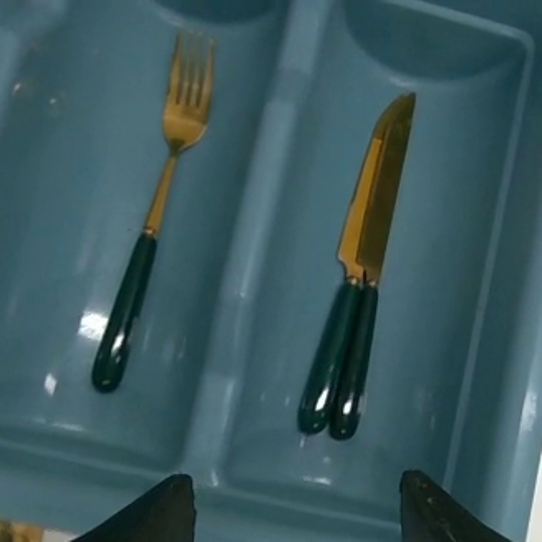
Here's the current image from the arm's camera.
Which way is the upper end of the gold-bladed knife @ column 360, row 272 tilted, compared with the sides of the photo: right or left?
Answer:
Right.
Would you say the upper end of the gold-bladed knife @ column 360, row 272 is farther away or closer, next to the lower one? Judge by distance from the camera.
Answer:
Farther away.
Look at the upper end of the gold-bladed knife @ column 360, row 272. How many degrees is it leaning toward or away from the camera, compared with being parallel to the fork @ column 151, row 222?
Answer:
1° away from the camera.
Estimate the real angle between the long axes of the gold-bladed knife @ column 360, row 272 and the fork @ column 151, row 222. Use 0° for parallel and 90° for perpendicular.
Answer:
4°.
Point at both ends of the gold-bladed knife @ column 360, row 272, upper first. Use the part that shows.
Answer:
column 395, row 89 and column 329, row 438
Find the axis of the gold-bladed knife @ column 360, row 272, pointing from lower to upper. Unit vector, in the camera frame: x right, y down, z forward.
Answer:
x=0.20, y=-0.93, z=0.31
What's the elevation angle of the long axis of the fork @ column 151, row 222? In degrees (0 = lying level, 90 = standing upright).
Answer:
1°.
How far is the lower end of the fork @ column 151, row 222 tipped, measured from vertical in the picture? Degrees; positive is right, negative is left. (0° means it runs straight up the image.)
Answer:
-17
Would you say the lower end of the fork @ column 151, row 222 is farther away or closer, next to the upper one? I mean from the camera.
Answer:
Closer.
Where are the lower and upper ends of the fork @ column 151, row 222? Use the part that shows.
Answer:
column 101, row 391 and column 208, row 38
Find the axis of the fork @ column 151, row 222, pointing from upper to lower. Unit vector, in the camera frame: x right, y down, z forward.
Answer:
x=-0.26, y=0.92, z=-0.28
